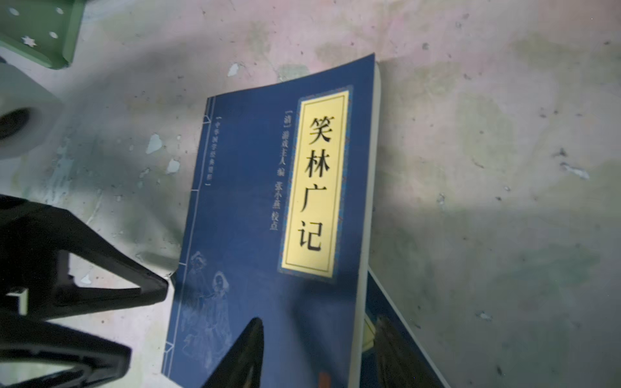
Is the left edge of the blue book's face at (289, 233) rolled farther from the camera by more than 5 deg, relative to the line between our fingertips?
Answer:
Yep.
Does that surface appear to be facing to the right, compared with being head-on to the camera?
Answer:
Nope.
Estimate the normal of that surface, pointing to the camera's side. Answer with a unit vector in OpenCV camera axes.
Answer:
x=-0.47, y=-0.21, z=-0.86
